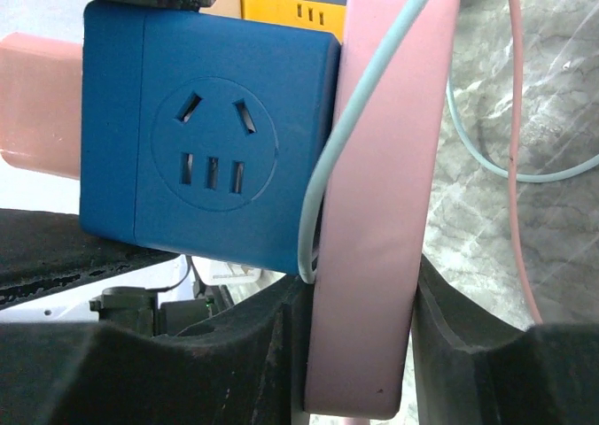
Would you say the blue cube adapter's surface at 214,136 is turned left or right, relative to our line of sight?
Left.
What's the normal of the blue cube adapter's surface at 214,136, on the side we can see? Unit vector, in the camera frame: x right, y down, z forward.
(-0.30, 0.18, -0.94)
